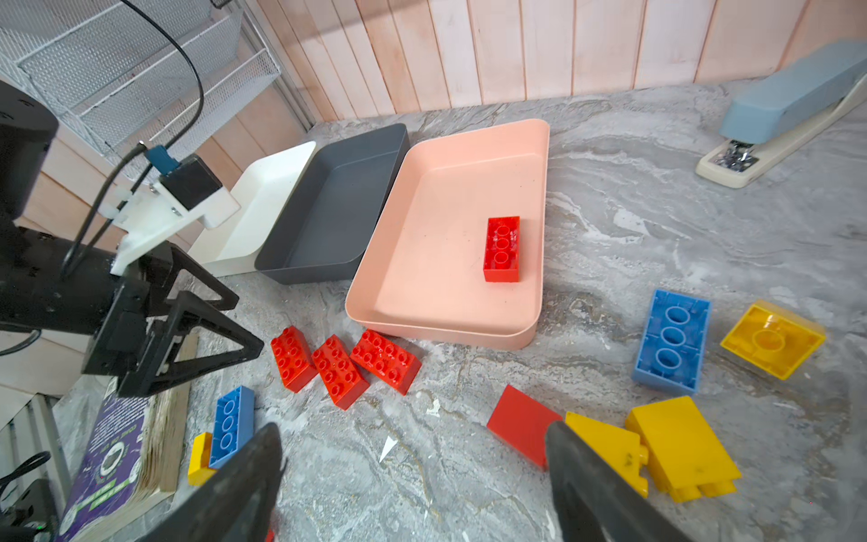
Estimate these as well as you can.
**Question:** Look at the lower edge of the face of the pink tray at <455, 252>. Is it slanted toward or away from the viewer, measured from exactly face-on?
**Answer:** toward

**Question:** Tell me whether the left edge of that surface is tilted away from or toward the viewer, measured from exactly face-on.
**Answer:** away

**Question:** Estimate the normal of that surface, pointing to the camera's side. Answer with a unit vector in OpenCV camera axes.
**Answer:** x=-0.31, y=-0.58, z=-0.76

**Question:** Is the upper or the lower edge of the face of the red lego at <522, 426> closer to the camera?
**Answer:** lower

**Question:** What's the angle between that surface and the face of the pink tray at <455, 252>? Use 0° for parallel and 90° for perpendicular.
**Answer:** 0 degrees

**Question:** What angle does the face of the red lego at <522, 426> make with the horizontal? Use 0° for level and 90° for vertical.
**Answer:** 0 degrees

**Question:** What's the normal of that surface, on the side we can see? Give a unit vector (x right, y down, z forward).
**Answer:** x=-0.31, y=-0.58, z=-0.75

